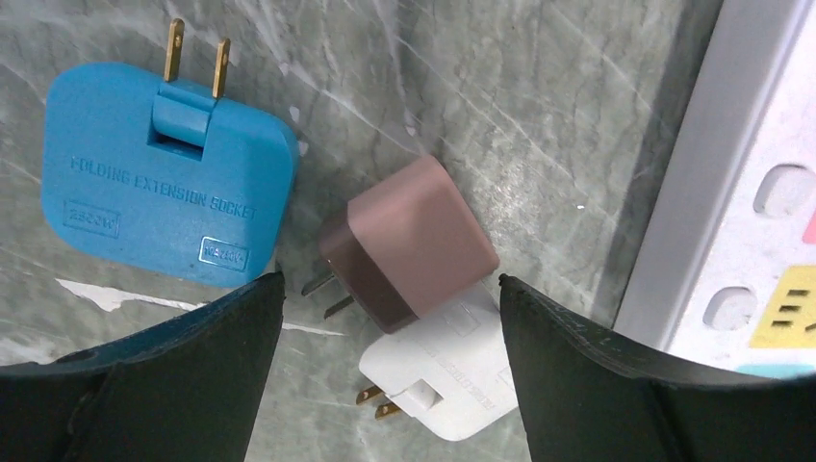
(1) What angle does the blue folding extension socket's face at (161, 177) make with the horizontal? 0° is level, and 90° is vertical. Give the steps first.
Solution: Normal (right, down, forward): (0.12, 0.37, -0.92)
Up: (0.11, 0.40, -0.91)
Result: 2 degrees
